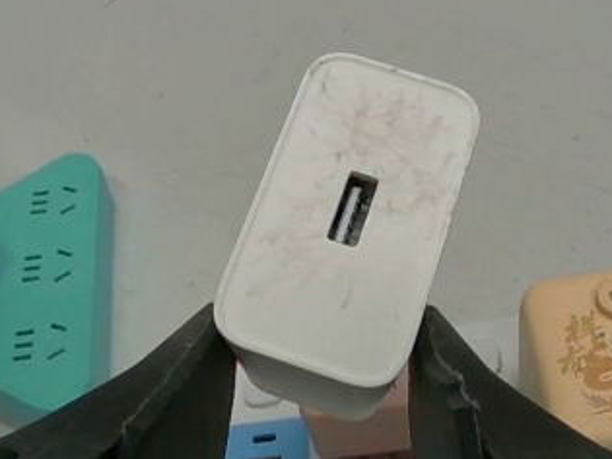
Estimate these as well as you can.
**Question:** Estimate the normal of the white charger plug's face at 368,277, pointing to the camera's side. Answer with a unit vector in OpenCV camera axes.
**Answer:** x=-0.02, y=-0.30, z=-0.95

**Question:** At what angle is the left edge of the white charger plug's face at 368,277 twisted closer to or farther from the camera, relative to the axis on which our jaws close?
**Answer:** Closer by 2 degrees

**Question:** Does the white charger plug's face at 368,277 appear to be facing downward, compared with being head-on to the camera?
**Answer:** No

